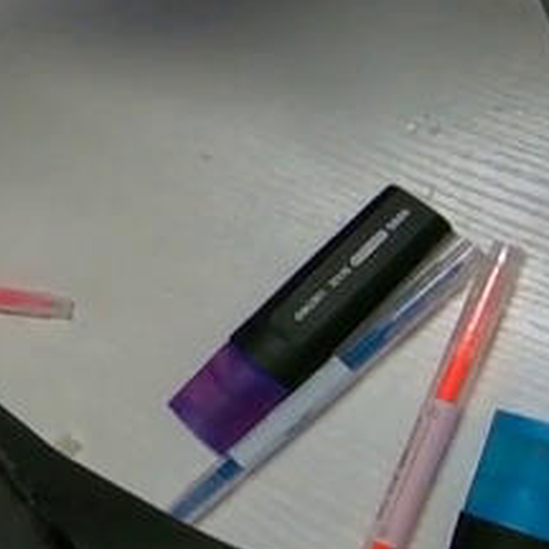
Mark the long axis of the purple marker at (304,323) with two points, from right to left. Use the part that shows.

(429,209) and (189,428)

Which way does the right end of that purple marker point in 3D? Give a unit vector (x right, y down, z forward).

x=0.69, y=-0.72, z=-0.03

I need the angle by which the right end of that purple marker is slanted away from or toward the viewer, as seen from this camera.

3° toward the viewer

